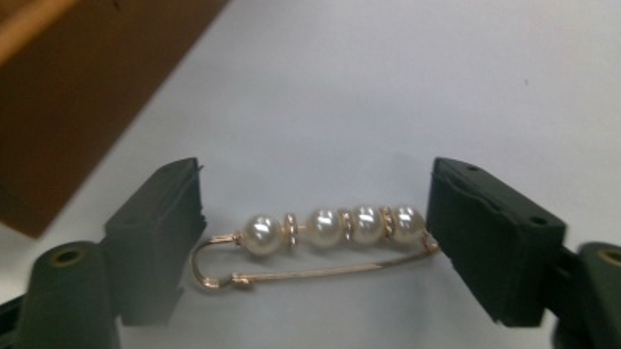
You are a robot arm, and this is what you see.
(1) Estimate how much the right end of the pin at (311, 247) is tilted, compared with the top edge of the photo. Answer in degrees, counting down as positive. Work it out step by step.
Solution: Ends: right (434, 229); left (191, 265)
Result: -9
